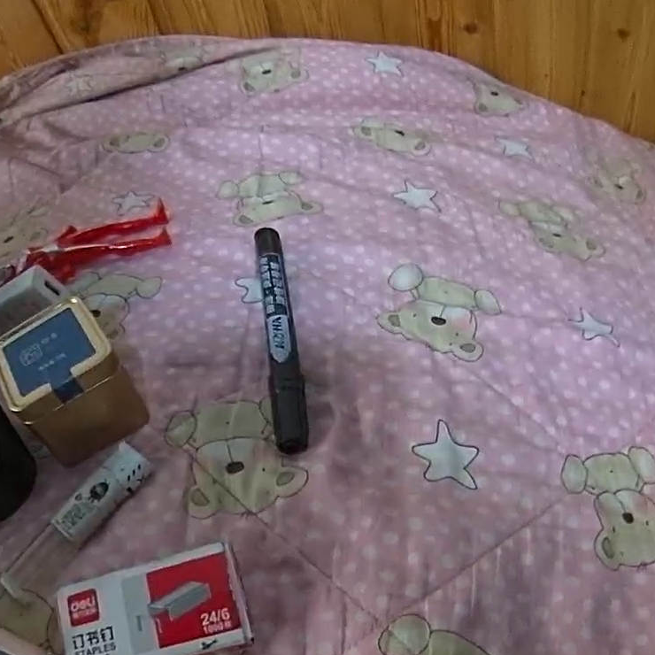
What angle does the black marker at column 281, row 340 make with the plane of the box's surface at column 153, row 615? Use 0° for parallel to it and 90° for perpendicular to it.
1°
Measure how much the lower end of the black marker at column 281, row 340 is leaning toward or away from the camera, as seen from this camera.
toward by 41°
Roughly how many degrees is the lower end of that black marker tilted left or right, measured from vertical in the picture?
right by 7°
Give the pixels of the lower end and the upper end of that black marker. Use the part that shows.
column 293, row 454 and column 264, row 227
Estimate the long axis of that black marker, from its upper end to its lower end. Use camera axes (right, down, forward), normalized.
[0.12, 0.75, -0.65]
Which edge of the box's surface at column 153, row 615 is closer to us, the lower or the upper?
lower
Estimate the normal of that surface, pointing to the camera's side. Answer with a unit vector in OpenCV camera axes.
[-0.05, -0.64, -0.77]
